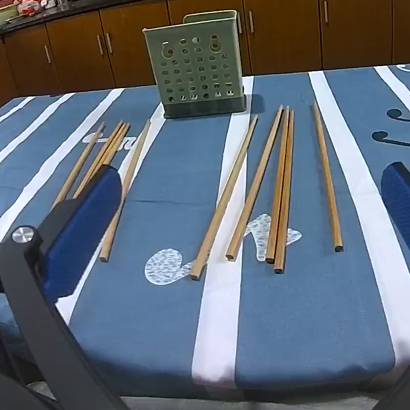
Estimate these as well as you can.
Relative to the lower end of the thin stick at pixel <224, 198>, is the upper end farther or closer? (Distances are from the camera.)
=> Farther.
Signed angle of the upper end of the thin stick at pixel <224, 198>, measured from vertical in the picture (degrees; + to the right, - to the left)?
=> 21
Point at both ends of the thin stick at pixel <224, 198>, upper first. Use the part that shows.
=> <255, 115> and <193, 279>
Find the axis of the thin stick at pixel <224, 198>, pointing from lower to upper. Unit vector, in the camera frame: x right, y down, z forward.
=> [0.31, -0.70, 0.65]
